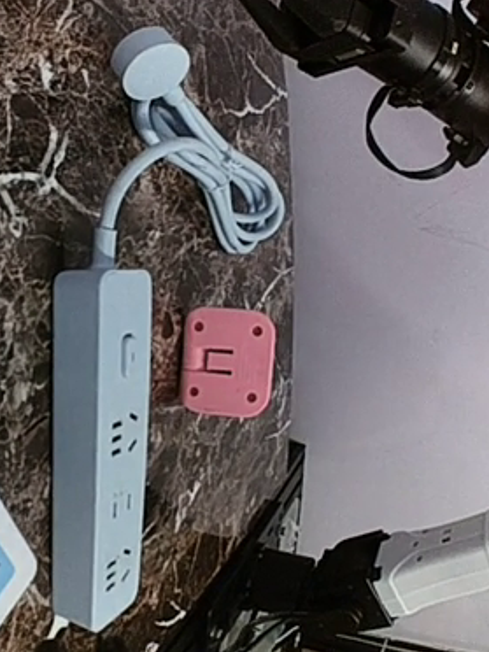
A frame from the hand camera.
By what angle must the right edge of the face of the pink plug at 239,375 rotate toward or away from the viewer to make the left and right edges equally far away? turn it 10° away from the viewer
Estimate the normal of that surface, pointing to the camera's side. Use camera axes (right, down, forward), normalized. (-0.17, 0.01, -0.99)
